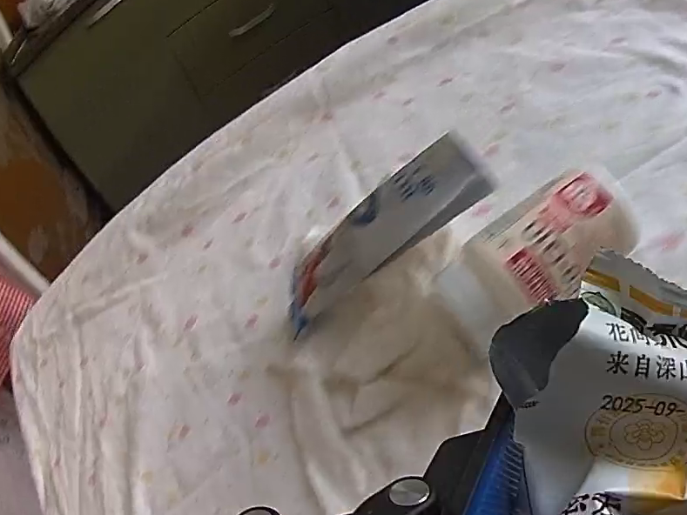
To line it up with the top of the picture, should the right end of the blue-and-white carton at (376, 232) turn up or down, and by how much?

Turn it 39 deg down.

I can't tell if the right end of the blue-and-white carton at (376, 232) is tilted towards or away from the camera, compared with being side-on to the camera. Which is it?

Towards.

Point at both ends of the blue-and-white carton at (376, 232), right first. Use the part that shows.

(477, 154) and (280, 315)

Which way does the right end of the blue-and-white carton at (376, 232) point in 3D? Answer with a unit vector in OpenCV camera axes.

(0.69, -0.55, -0.47)

